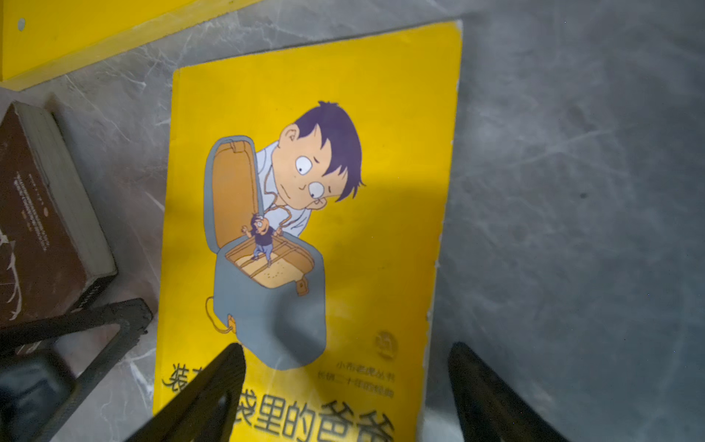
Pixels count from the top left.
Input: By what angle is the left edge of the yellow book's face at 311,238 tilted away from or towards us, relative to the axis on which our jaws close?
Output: 20 deg away
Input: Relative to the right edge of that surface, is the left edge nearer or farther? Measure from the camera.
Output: Farther
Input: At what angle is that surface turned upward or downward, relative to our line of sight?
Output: 4 deg down
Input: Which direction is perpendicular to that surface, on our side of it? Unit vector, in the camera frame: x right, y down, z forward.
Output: [-0.32, 0.01, -0.95]
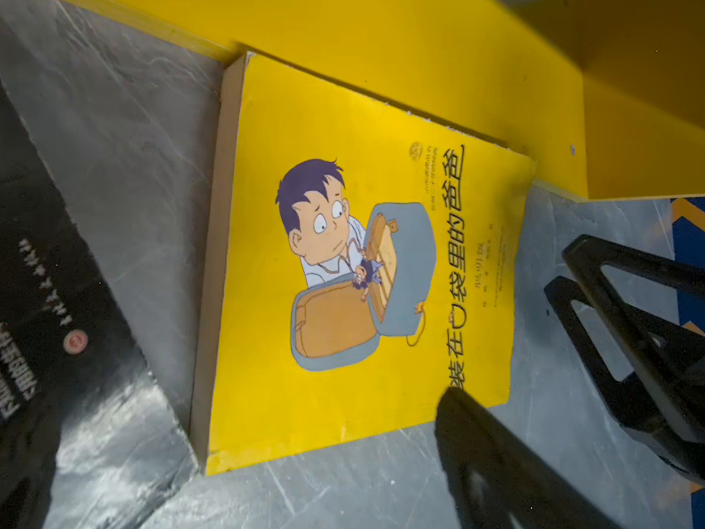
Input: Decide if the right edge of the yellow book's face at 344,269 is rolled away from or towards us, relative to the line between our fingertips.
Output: Away
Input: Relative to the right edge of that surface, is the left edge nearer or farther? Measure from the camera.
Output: Nearer
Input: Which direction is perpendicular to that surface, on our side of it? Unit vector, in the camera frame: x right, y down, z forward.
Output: [0.72, 0.08, -0.69]
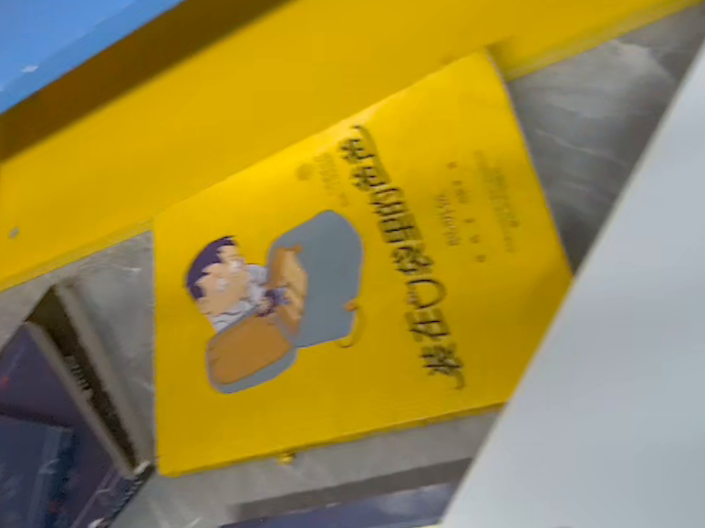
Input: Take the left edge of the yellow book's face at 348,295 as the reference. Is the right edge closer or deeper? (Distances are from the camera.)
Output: Closer
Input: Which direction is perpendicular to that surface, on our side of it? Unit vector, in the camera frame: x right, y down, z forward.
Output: [-0.40, -0.29, -0.87]
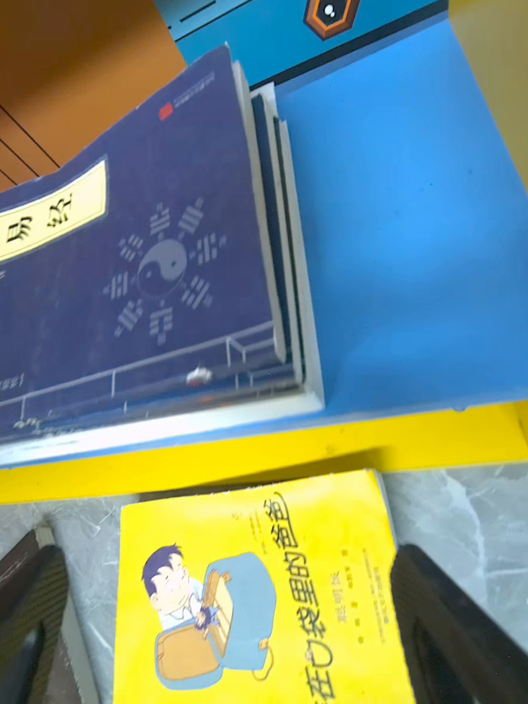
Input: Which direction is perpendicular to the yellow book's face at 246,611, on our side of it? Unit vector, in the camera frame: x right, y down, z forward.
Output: [-0.37, -0.34, -0.87]
